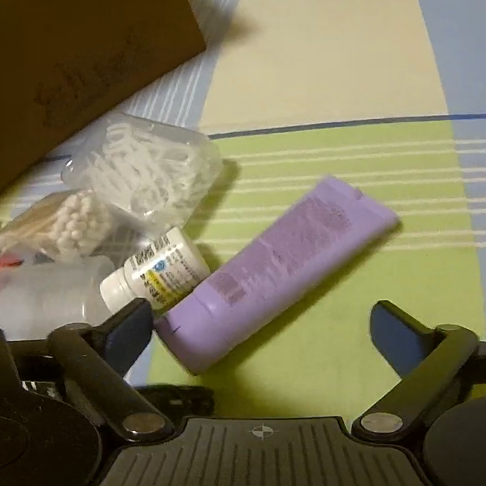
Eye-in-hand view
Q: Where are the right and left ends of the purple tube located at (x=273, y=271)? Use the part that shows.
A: (x=373, y=186) and (x=170, y=352)
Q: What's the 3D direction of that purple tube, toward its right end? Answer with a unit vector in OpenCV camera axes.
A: [0.77, -0.59, 0.26]
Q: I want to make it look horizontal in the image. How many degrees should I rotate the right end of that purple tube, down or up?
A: Turn it 39° down
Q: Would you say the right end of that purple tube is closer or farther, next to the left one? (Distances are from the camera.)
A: Farther
